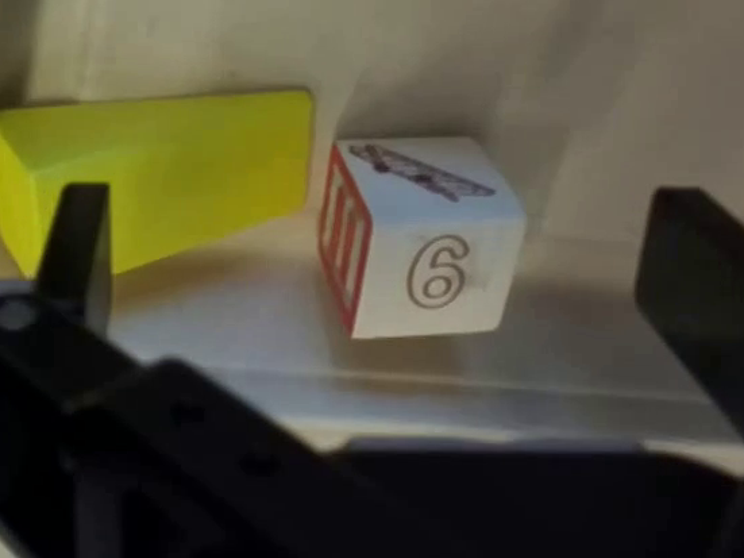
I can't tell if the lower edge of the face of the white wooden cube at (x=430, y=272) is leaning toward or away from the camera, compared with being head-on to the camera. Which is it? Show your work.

Normal (right, down, forward): (0.27, 0.63, -0.73)
Result: away

